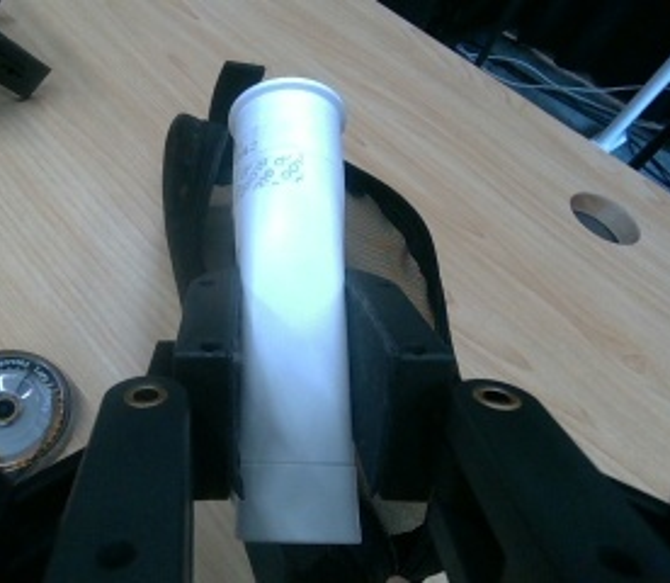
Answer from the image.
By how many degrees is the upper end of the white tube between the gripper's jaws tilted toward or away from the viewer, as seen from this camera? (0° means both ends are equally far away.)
Away by 18°.
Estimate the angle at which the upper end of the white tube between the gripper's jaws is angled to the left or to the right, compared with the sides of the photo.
Left by 1°.
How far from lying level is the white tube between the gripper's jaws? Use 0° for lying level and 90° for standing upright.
20°.
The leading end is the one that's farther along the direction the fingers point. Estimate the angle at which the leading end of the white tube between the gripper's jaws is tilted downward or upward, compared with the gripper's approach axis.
Up by 55°.
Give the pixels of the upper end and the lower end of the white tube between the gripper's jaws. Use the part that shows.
(289, 78) and (298, 542)
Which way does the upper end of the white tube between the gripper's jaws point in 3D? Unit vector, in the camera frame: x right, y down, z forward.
(-0.04, -0.96, 0.29)
